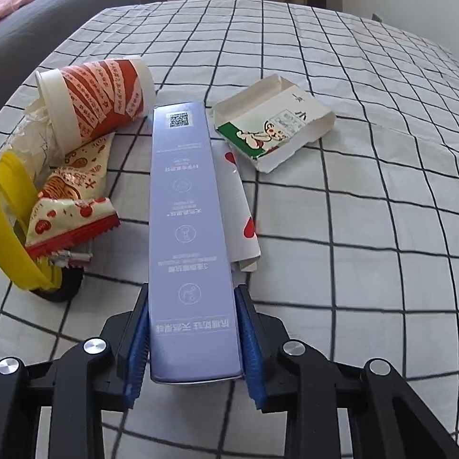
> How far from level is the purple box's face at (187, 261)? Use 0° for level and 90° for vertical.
2°.
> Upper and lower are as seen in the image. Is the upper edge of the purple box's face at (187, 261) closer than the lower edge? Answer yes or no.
No.
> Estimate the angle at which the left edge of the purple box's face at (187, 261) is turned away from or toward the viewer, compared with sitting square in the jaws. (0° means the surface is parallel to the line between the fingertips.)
3° away.
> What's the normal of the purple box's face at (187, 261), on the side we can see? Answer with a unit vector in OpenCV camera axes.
(0.06, -0.51, -0.86)
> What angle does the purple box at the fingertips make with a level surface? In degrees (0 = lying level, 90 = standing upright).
0°.
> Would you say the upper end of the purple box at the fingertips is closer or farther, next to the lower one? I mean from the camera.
Farther.
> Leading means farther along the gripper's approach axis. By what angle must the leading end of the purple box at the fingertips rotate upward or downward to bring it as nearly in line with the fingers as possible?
Turn it 42° down.
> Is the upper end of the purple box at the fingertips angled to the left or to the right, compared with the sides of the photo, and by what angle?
5° left.
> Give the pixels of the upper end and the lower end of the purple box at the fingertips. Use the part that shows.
(174, 104) and (199, 382)
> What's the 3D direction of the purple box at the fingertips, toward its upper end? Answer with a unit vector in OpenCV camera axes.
(-0.15, -0.85, 0.50)
